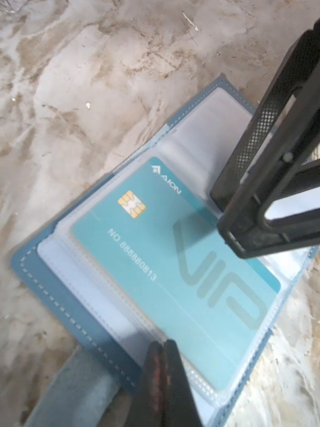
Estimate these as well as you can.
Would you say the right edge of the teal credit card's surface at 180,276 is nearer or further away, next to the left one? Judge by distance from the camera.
further away

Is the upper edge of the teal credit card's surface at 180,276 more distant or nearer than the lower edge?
more distant

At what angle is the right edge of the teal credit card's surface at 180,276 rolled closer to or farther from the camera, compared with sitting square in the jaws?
15 deg farther from the camera

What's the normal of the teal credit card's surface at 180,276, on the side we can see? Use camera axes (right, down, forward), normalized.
x=0.26, y=-0.37, z=-0.89

